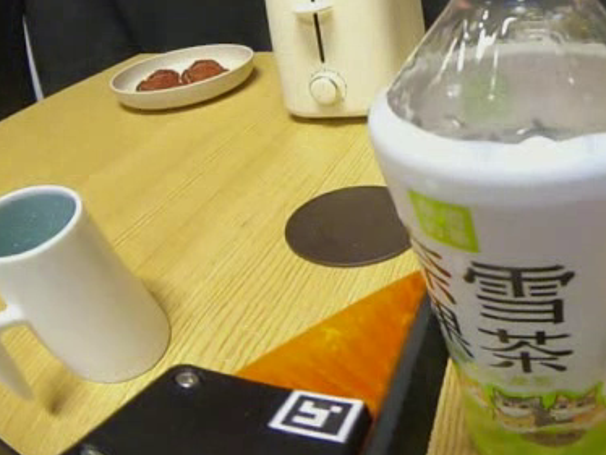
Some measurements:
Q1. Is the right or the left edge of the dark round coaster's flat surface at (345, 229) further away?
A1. the left edge

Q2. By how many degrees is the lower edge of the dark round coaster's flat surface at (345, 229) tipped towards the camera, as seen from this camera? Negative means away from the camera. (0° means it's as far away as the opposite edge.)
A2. 50

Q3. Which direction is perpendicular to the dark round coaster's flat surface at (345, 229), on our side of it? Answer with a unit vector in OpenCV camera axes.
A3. [-0.18, -0.76, -0.63]

